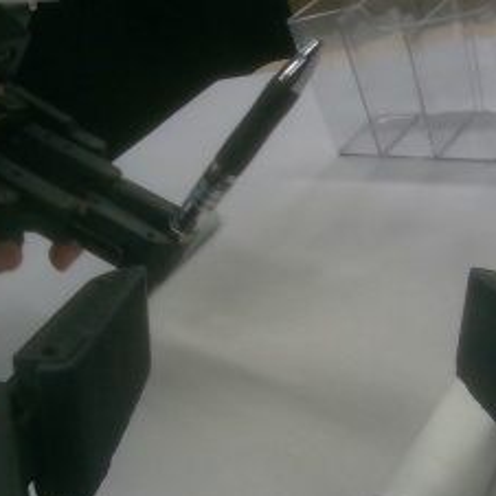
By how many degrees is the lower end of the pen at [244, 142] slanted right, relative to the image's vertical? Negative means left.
-37
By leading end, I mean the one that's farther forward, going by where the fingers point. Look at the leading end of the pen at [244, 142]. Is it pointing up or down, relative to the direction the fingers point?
down
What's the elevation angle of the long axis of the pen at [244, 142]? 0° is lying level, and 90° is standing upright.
31°
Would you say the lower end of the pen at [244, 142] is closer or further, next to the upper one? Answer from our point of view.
further
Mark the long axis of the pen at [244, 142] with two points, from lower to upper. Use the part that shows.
[175, 234] and [319, 42]
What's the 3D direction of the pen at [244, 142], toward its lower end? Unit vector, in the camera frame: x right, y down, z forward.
(-0.57, 0.65, 0.50)
